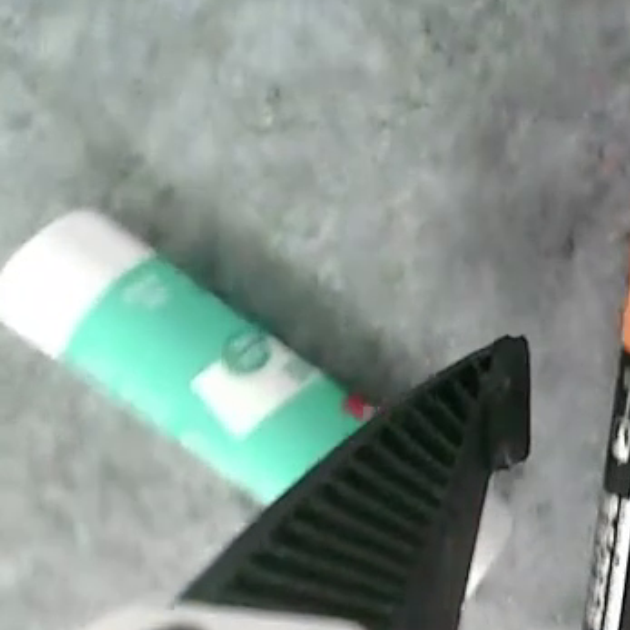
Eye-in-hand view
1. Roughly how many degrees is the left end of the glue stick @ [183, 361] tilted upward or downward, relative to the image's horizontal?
up by 35 degrees
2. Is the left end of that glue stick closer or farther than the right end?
farther
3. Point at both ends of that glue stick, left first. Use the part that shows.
[21, 248] and [330, 462]
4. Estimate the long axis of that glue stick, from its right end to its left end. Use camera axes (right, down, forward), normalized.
[-0.79, -0.59, 0.14]
